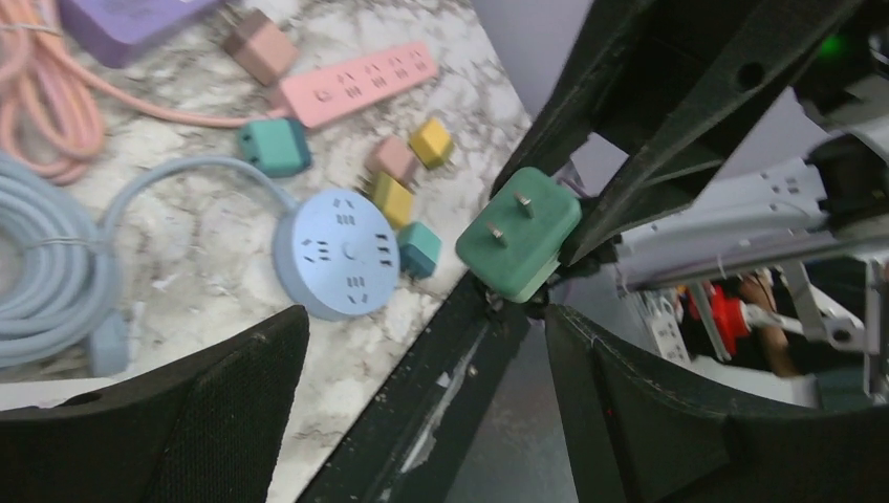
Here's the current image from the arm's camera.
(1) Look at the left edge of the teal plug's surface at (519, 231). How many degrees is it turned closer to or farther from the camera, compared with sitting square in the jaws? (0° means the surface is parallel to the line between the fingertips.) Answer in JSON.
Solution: {"direction": "farther", "degrees": 17}
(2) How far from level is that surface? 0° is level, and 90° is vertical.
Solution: 64°
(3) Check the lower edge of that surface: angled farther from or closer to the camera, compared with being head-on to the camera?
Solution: closer
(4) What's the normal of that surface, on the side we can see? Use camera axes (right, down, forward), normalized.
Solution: (-0.28, -0.18, -0.94)
